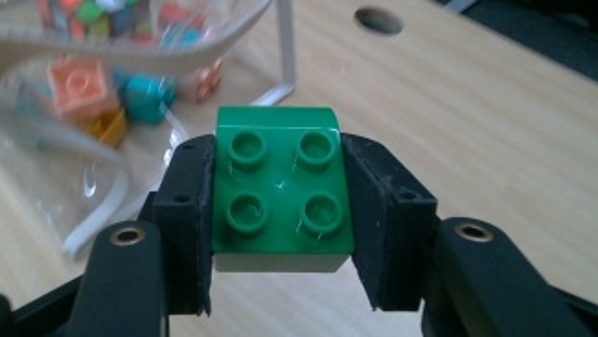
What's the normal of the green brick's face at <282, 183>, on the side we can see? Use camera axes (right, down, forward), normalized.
x=0.14, y=-0.44, z=-0.89
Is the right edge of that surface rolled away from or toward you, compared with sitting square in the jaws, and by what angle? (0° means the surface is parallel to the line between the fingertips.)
Away from me by 1°.
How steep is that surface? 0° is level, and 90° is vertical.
11°.
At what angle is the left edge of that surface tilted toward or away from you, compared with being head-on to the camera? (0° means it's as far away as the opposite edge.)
Toward me by 6°.
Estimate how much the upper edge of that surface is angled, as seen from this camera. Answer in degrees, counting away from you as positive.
24
